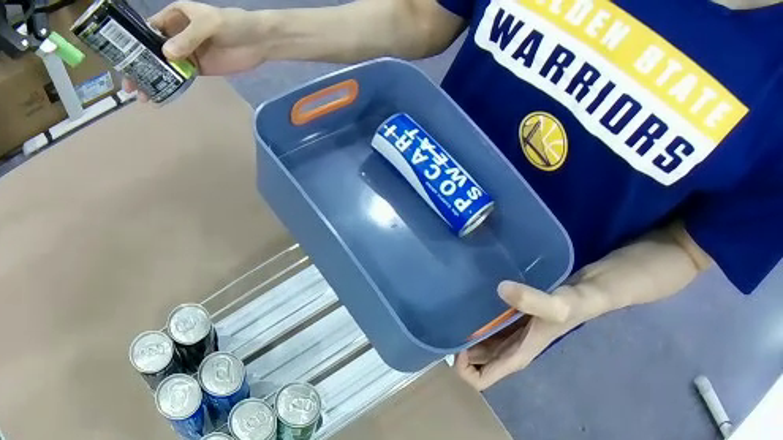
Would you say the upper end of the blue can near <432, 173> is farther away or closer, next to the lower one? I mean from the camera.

Farther away.

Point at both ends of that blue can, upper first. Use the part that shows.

<383, 122> and <480, 225>

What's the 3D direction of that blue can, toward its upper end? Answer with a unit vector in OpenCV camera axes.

(-0.64, -0.72, 0.27)

